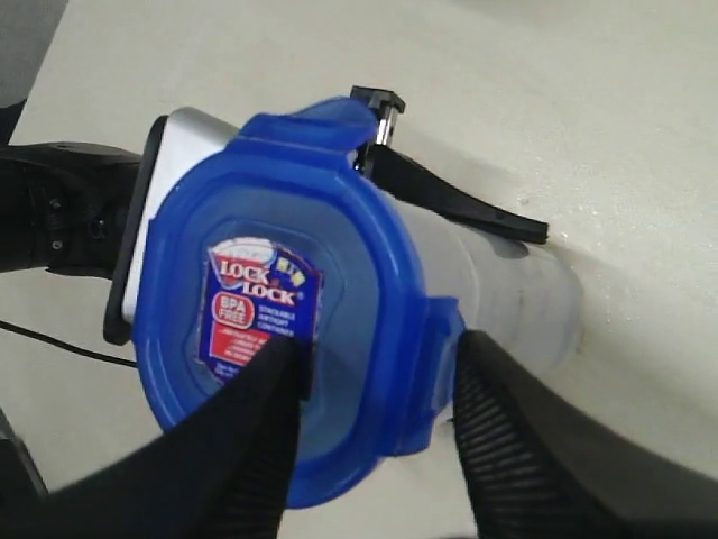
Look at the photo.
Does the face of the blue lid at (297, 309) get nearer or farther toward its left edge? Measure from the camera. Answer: Farther
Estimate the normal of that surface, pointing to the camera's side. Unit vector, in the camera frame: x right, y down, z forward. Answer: (-0.50, 0.01, -0.87)
